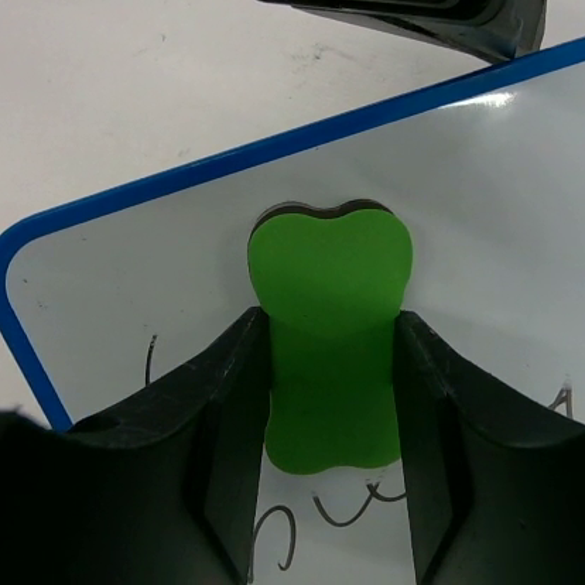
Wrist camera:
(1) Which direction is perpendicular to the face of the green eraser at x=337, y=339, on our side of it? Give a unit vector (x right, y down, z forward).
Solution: (-0.02, 0.25, -0.97)
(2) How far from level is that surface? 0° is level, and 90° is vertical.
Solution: 29 degrees
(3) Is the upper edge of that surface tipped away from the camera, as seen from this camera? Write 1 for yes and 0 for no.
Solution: 0
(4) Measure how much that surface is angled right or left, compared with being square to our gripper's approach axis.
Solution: right by 4 degrees
